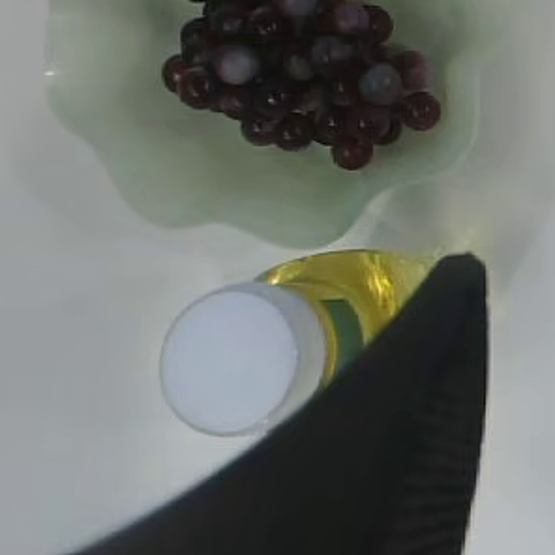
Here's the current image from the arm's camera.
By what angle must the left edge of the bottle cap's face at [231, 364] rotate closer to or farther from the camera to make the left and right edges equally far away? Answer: Turn it 22 deg closer to the camera.
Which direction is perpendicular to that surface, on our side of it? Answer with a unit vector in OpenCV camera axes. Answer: [-0.33, -0.01, -0.94]
